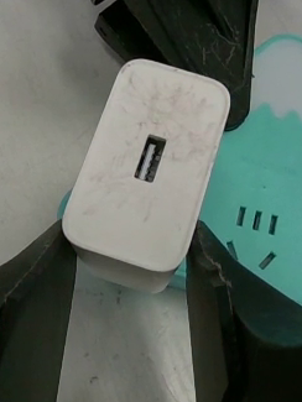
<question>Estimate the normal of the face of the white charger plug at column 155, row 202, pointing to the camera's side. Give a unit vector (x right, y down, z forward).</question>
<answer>(0.02, -0.24, -0.97)</answer>
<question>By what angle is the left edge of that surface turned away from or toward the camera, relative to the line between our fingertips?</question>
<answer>Toward by 1 degree</answer>
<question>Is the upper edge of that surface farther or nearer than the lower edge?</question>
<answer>Farther</answer>
